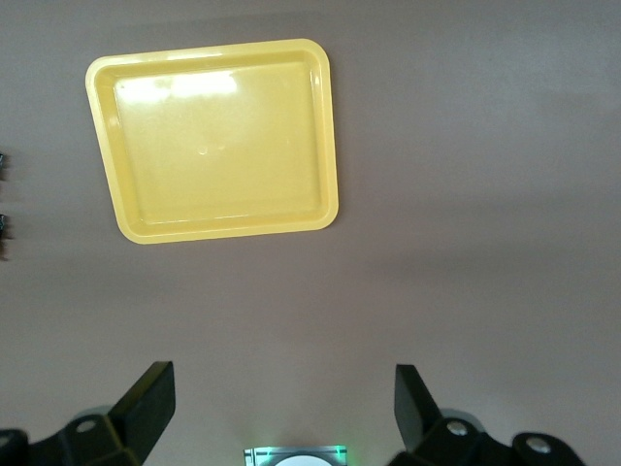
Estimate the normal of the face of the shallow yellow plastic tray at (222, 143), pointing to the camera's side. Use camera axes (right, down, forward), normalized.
[0.01, 0.27, -0.96]

